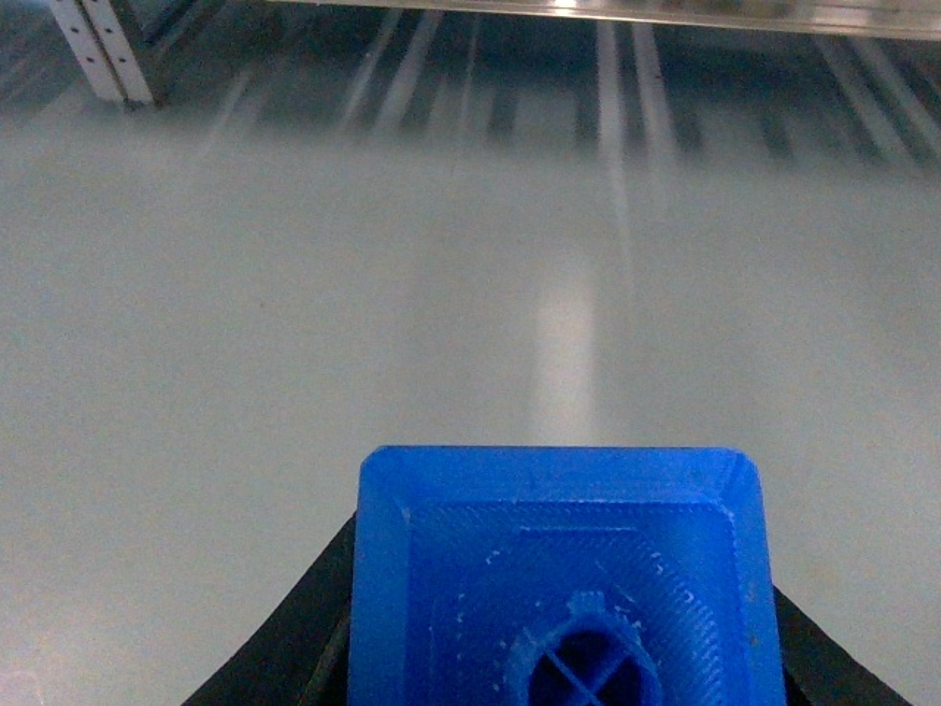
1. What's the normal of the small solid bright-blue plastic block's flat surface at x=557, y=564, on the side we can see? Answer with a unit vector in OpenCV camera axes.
x=0.01, y=-0.30, z=-0.95
